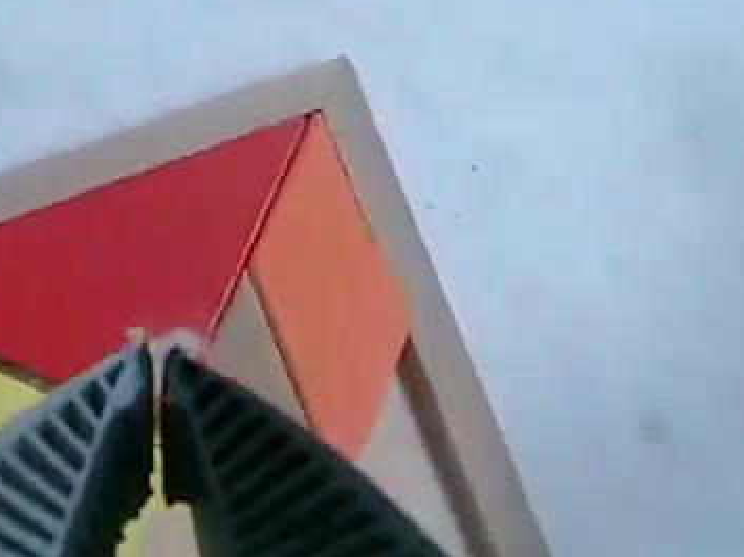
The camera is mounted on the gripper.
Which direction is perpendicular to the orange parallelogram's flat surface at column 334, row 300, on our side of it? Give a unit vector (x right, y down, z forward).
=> [0.32, -0.03, -0.95]
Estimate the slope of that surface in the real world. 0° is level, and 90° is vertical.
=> 3 deg.
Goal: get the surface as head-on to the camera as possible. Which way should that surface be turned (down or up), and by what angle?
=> Turn it 1 deg down.
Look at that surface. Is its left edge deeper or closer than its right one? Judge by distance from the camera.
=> Closer.
